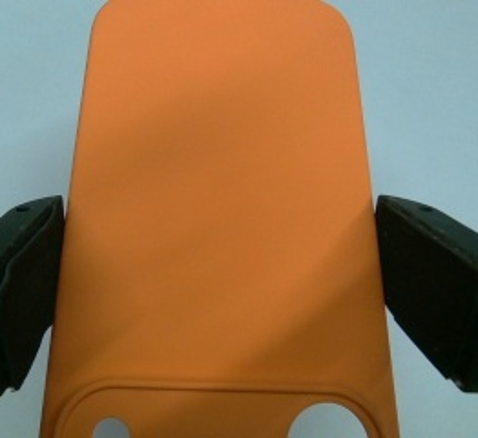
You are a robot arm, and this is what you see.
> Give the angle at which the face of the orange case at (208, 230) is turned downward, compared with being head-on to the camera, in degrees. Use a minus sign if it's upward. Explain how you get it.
Normal (right, down, forward): (0.16, -0.25, -0.95)
Result: -13
